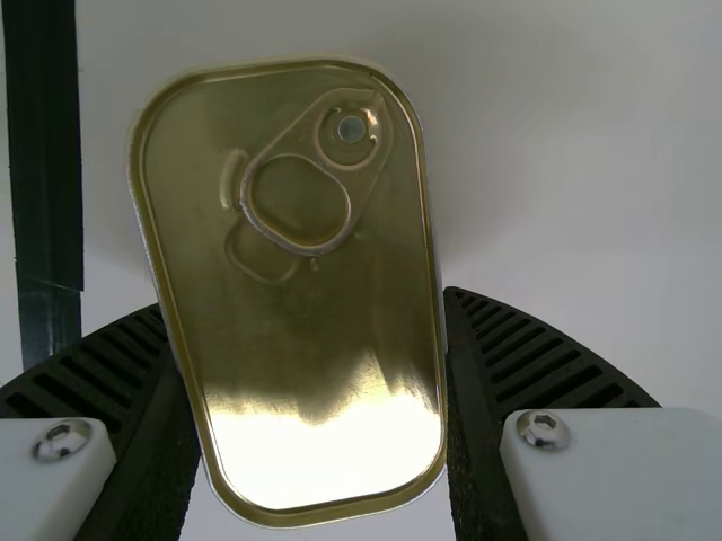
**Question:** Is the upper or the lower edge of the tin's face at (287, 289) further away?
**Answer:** the lower edge

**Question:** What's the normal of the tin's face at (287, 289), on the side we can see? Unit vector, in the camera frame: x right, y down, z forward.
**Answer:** (0.12, 0.17, -0.98)

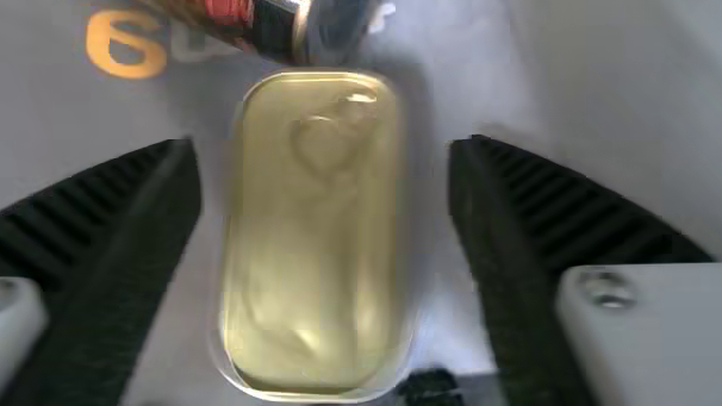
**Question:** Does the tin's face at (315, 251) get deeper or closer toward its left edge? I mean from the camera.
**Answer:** deeper

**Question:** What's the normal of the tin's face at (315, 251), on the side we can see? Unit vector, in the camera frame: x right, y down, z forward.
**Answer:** (-0.08, -0.16, -0.98)

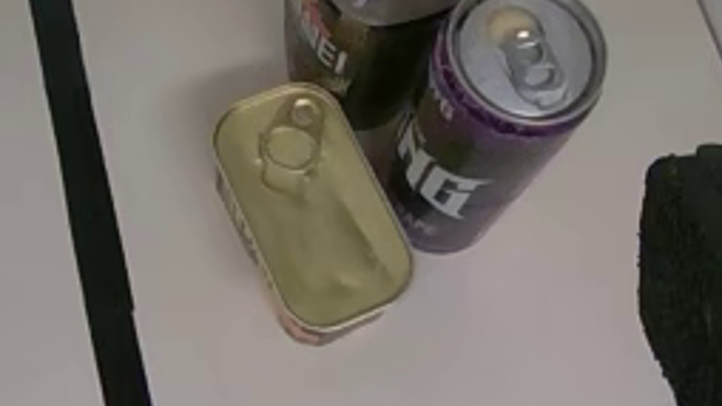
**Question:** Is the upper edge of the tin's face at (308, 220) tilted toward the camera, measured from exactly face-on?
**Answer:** no

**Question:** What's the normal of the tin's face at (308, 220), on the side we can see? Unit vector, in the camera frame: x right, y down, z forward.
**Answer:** (0.08, -0.26, -0.96)

